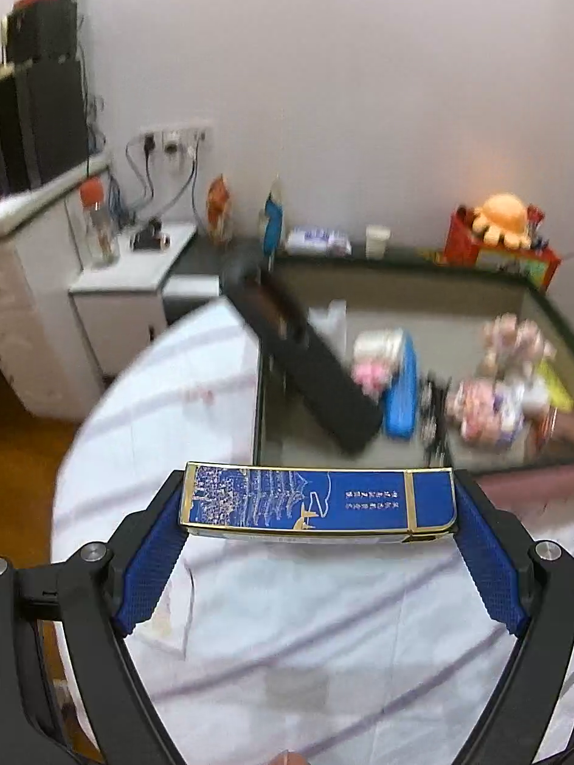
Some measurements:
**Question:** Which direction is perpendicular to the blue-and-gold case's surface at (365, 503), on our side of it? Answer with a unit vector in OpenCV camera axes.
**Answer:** x=-0.04, y=-0.52, z=-0.85

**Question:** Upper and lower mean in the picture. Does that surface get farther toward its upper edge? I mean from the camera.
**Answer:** yep

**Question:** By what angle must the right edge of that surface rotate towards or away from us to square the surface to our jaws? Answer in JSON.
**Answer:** {"turn": "towards", "degrees": 1}

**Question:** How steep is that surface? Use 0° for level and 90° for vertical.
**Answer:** 11°

